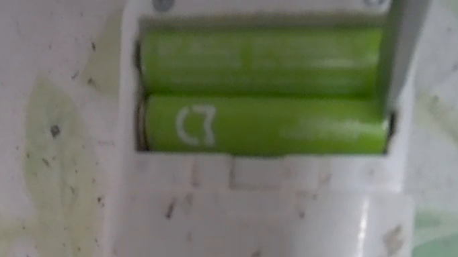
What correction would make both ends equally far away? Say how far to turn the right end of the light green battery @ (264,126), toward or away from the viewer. Turn it 5° away from the viewer
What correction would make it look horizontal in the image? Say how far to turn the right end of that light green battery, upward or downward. Turn it 1° upward
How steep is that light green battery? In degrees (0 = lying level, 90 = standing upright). 19°
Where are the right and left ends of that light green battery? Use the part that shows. (389,128) and (143,124)
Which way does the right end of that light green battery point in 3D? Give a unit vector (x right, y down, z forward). x=0.99, y=0.01, z=-0.16
